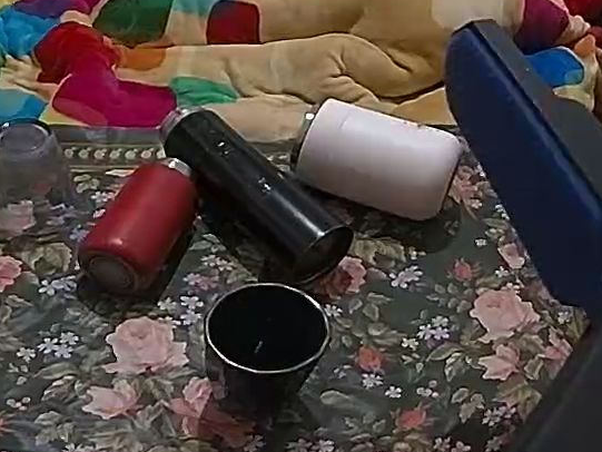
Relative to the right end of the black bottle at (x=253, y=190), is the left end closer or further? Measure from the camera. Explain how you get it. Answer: Ends: left (x=171, y=114); right (x=337, y=262)
Axis, right to left (right, down, forward): [-0.65, -0.60, 0.47]
Result: Further
